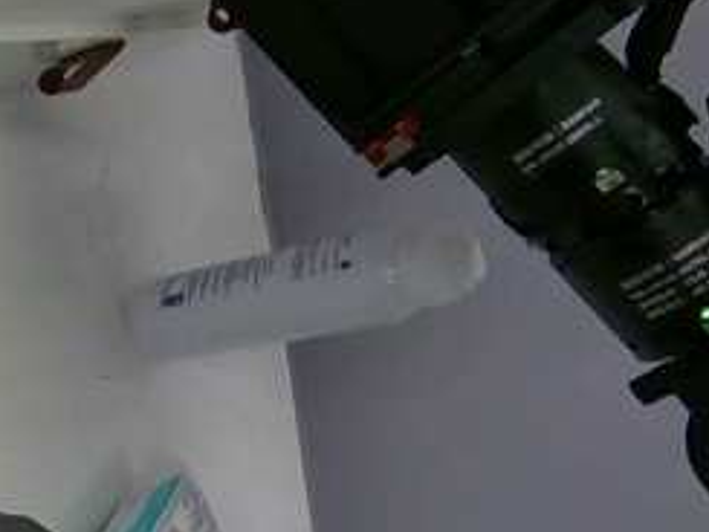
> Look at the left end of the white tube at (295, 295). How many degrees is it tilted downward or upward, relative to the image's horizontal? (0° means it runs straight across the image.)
downward by 11 degrees
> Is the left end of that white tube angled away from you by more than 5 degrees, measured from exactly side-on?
yes
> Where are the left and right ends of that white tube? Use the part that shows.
(128, 328) and (484, 258)
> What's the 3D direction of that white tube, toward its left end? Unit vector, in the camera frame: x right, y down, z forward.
(-0.92, 0.19, 0.34)
